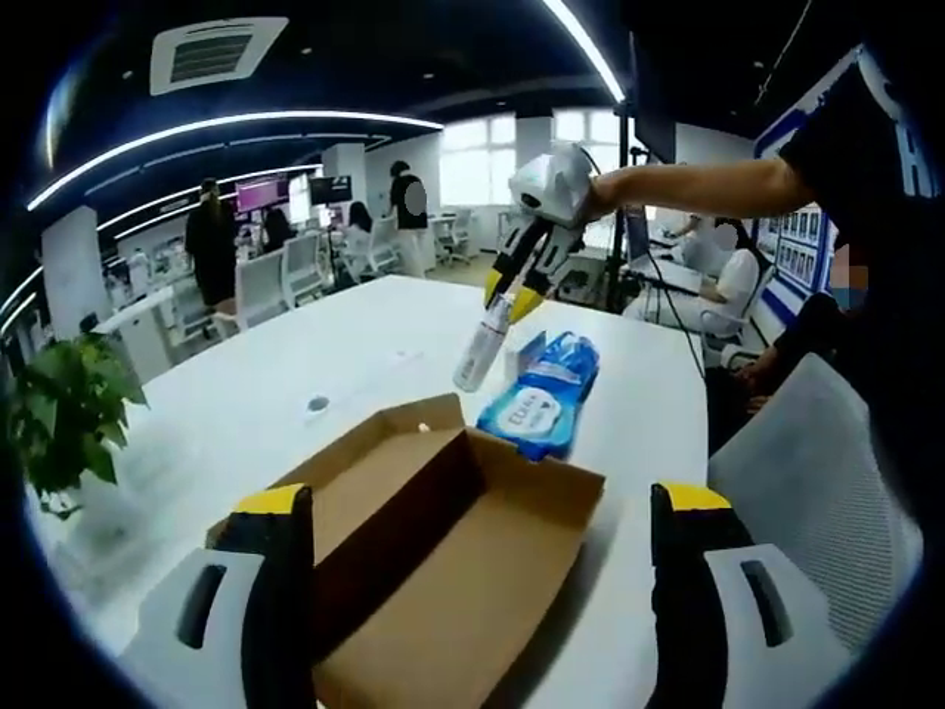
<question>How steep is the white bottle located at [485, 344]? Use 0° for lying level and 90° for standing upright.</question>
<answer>59°</answer>
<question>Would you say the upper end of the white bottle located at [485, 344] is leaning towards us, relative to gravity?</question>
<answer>no</answer>
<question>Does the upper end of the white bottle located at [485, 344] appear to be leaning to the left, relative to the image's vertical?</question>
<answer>no</answer>
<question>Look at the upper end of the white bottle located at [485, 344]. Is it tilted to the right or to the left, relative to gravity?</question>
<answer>right</answer>
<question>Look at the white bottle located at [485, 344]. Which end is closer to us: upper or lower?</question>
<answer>upper</answer>
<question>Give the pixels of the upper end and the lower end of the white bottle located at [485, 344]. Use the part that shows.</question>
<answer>[507, 299] and [463, 390]</answer>
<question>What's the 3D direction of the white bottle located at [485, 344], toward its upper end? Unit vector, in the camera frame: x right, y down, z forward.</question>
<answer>(0.42, -0.88, -0.21)</answer>
